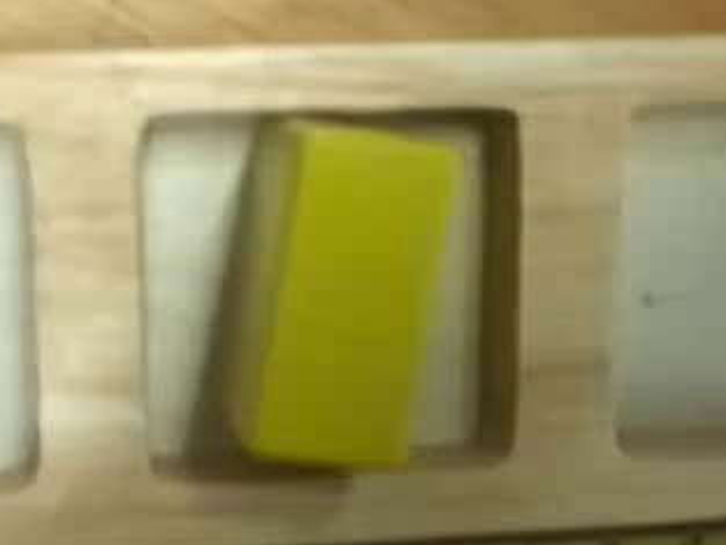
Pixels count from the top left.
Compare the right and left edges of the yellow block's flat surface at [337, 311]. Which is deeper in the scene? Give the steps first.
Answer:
Normal (right, down, forward): x=0.20, y=0.20, z=-0.96
Result: right
